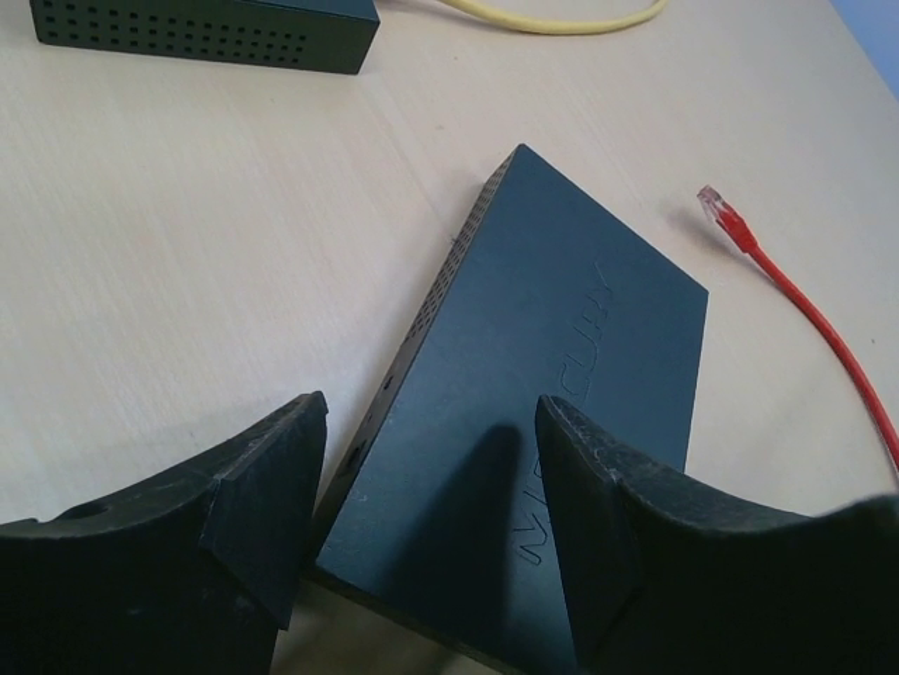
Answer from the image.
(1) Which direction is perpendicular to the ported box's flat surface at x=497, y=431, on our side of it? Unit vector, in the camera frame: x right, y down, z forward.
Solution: x=0.47, y=-0.34, z=-0.81
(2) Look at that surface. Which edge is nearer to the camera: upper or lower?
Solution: Lower
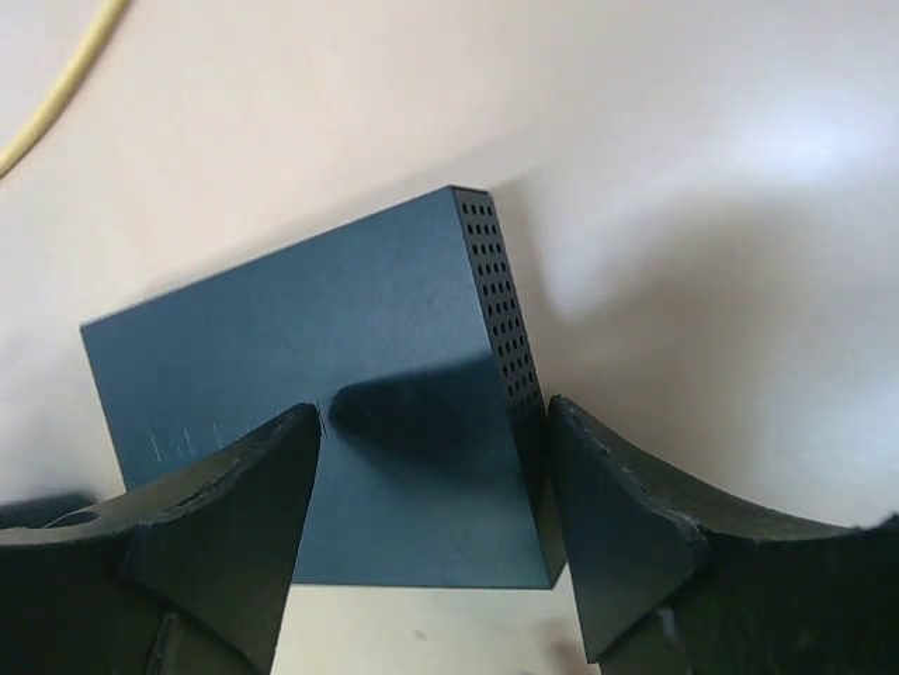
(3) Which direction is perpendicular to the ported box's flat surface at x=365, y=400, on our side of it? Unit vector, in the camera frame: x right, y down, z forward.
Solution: x=-0.47, y=0.08, z=-0.88
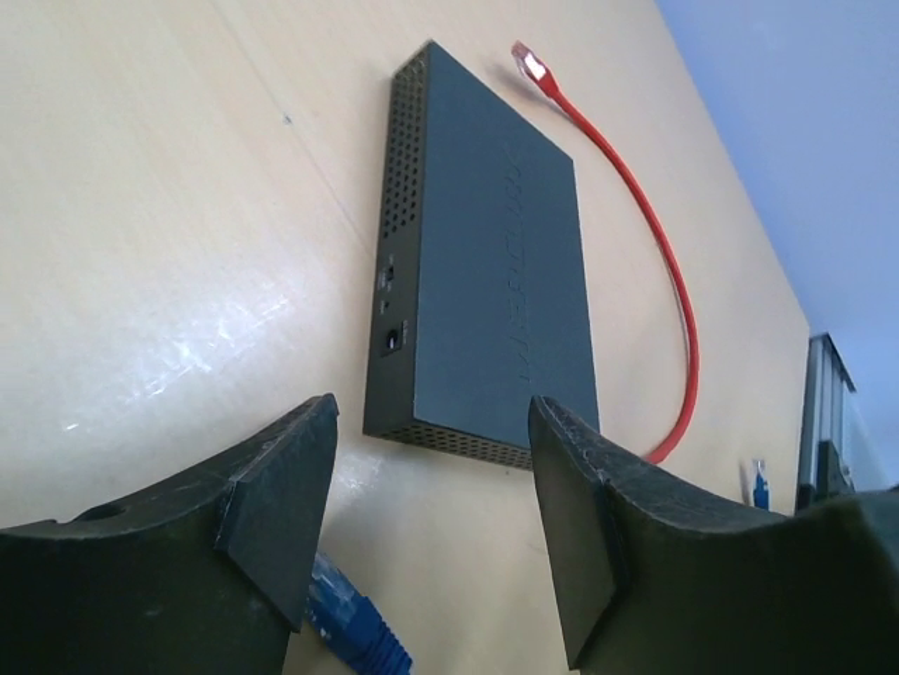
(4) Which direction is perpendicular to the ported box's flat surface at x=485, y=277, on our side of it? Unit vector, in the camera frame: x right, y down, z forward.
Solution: x=0.69, y=-0.28, z=-0.67
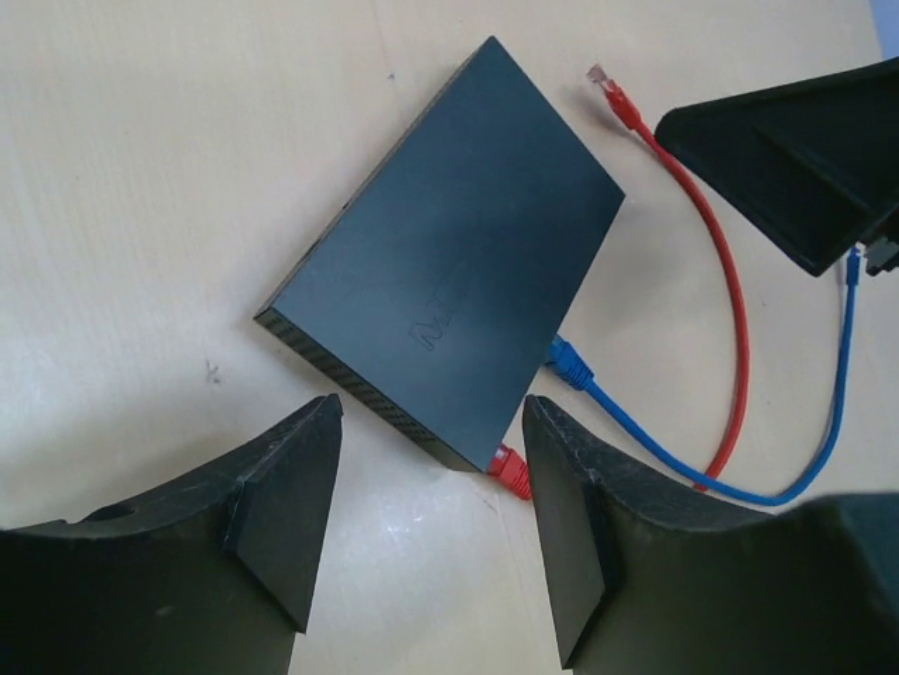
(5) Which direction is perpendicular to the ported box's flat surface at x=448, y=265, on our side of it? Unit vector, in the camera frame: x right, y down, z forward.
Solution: x=0.53, y=-0.14, z=-0.84
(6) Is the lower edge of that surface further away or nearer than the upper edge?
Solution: Nearer
